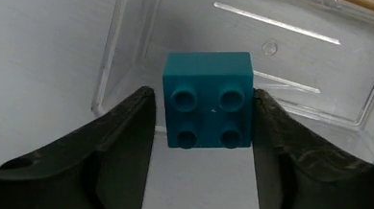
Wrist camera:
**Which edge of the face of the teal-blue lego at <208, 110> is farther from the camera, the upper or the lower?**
Lower

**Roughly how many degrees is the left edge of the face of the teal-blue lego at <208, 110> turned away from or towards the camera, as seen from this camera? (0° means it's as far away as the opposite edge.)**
0°

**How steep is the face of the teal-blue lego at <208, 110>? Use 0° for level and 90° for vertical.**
6°

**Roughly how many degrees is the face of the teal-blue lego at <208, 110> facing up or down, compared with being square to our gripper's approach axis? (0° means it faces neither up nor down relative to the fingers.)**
29° up

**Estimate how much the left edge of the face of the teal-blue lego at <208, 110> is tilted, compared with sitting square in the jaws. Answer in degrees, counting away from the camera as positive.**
-2

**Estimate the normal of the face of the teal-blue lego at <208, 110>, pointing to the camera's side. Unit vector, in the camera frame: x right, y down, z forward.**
x=-0.05, y=0.49, z=-0.87

